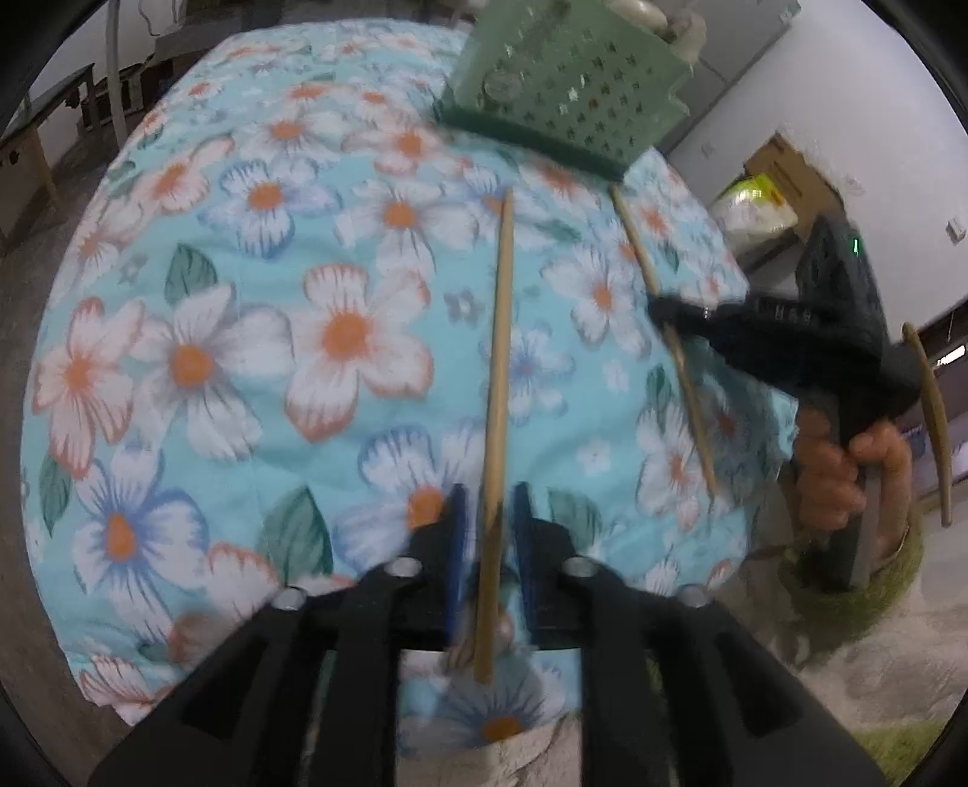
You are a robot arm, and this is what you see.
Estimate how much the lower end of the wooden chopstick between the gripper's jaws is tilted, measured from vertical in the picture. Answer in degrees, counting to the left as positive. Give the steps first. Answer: Ends: lower (482, 683); upper (507, 187)
Result: 3
